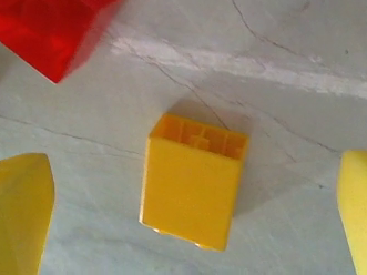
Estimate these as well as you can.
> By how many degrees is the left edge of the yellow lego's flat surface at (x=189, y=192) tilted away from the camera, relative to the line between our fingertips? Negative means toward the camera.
16
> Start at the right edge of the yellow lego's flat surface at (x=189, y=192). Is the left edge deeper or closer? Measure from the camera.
deeper
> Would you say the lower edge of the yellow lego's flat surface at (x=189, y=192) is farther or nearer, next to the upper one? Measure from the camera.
farther
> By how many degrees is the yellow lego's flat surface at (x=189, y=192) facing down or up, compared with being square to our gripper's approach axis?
11 degrees up
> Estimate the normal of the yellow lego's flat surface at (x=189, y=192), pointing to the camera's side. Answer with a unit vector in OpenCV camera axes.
x=-0.28, y=0.50, z=-0.82
